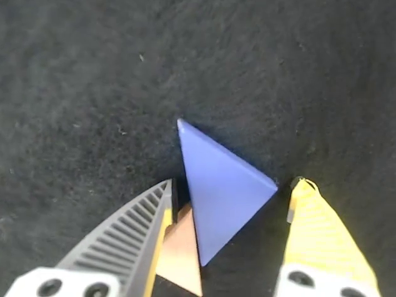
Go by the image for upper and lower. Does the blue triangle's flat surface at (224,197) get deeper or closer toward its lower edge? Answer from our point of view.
deeper
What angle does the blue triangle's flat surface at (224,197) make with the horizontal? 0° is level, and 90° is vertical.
4 degrees
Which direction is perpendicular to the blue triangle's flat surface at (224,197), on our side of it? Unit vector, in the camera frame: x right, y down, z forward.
x=0.05, y=0.35, z=-0.94
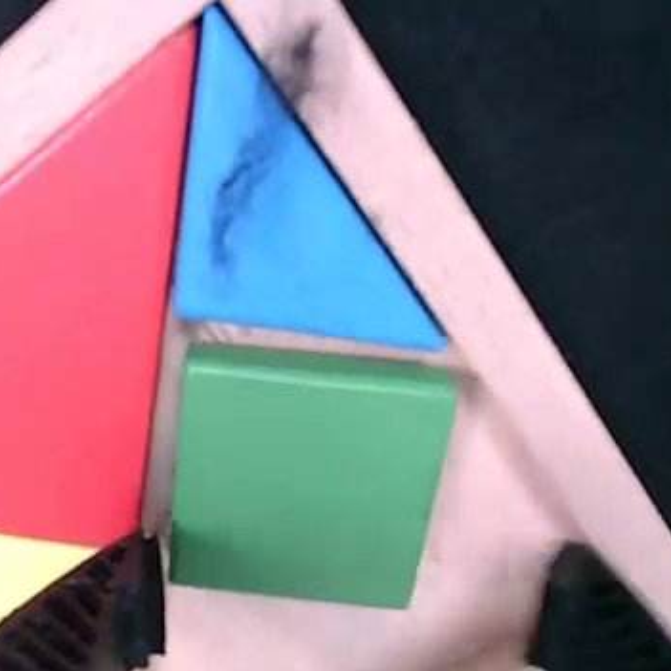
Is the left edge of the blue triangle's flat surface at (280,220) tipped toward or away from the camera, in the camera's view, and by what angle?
toward the camera by 1 degree
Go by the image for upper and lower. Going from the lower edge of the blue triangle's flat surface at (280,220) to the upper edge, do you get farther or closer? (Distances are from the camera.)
closer
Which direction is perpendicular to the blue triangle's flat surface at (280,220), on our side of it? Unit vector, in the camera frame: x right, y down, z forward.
x=0.08, y=0.29, z=-0.95
